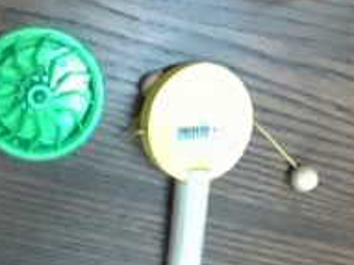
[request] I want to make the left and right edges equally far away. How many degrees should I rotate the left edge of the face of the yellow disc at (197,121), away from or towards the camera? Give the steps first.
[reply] Normal (right, down, forward): [0.39, 0.15, -0.91]
Result: turn it away from the camera by 25 degrees
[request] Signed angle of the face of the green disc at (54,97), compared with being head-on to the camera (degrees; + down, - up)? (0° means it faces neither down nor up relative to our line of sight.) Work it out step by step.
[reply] Normal (right, down, forward): [0.25, 0.13, -0.96]
Result: 4
